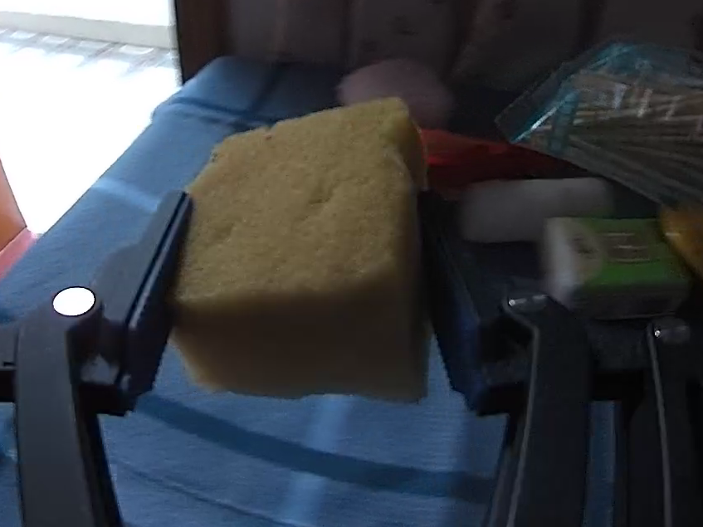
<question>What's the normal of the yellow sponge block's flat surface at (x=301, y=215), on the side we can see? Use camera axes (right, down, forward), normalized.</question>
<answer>x=-0.12, y=-0.62, z=-0.78</answer>
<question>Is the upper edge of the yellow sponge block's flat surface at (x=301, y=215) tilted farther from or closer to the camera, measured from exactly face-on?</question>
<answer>Farther.</answer>
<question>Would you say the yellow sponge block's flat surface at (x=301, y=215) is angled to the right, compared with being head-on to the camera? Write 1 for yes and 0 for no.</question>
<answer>0</answer>
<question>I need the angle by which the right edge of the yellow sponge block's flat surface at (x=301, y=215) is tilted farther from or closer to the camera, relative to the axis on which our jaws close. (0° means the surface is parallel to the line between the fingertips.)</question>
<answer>Closer by 11 deg.</answer>
